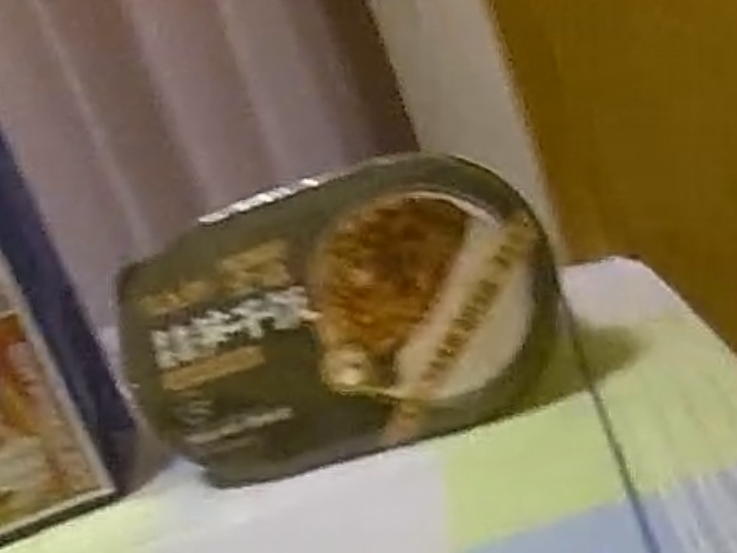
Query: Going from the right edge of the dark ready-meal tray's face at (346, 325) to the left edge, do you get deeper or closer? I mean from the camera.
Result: deeper
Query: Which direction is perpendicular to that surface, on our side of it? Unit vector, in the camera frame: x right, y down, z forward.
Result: (-0.21, 0.06, -0.98)
